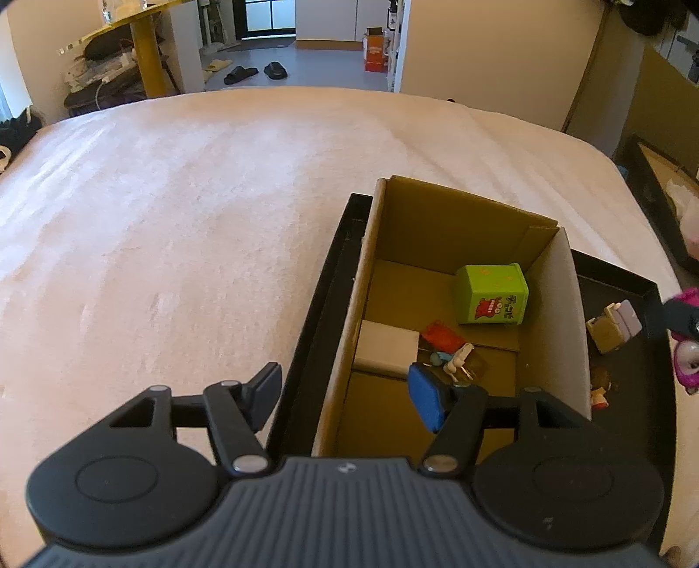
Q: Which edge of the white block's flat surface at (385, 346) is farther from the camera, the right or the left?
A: the right edge
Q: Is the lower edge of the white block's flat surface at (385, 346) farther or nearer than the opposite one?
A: nearer
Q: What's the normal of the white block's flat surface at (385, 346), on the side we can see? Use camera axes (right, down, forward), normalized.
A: x=0.09, y=-0.52, z=-0.85
